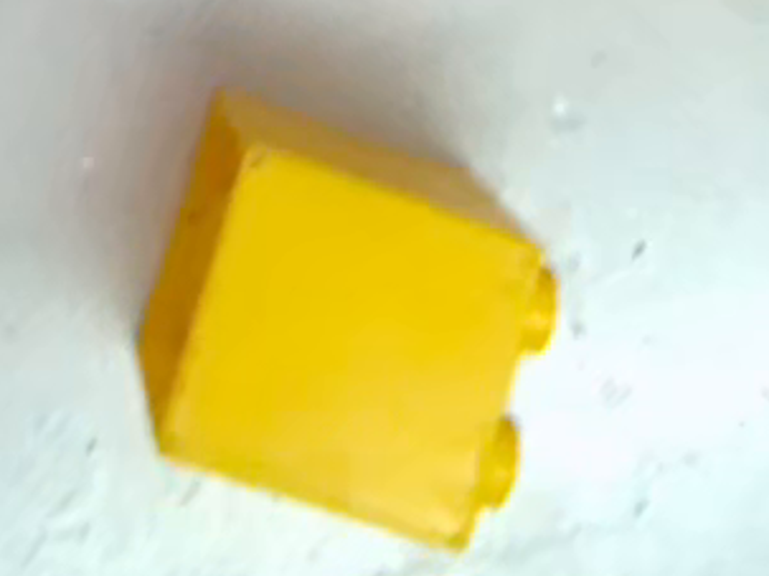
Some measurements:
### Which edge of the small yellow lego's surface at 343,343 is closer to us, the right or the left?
the left edge

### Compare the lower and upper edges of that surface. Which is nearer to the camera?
the upper edge

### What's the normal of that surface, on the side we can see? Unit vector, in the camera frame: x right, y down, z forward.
x=0.21, y=0.28, z=-0.94

